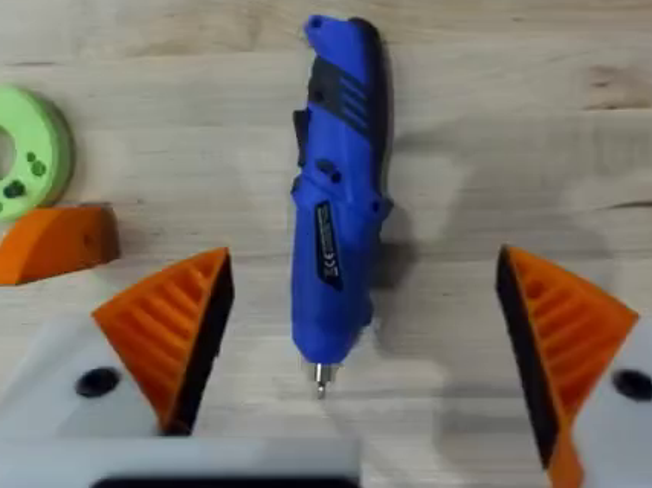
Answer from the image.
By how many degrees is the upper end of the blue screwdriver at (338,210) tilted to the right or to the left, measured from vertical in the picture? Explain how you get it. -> Ends: upper (357,18); lower (320,397)
Result: 6 deg right
